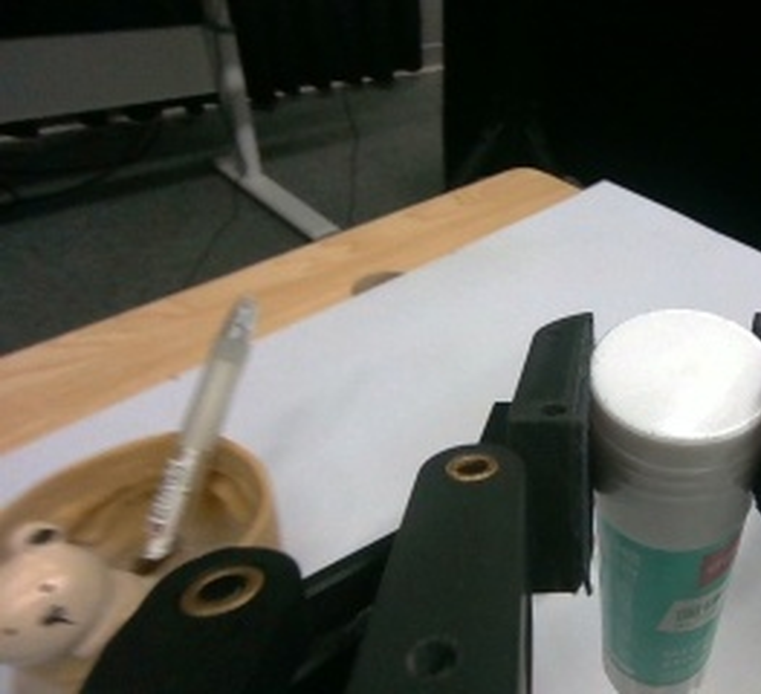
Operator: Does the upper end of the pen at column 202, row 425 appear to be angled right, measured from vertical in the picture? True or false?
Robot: True.
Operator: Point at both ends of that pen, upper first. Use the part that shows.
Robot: column 249, row 299 and column 148, row 565
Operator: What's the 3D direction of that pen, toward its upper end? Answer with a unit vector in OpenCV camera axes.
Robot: (0.31, -0.95, 0.01)
